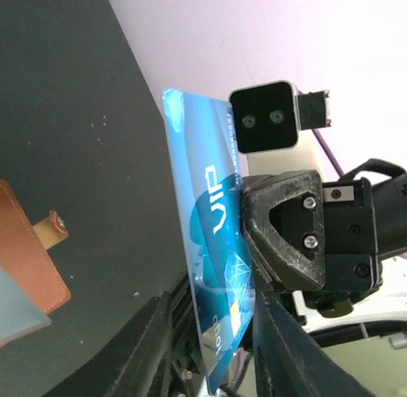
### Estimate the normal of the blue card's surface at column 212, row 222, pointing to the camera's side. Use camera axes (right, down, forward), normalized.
x=0.89, y=-0.04, z=-0.45

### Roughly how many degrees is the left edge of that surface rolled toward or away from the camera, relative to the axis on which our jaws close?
65 deg toward.

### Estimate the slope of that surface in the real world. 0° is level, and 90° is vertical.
19 deg.

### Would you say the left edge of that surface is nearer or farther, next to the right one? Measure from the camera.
Nearer.

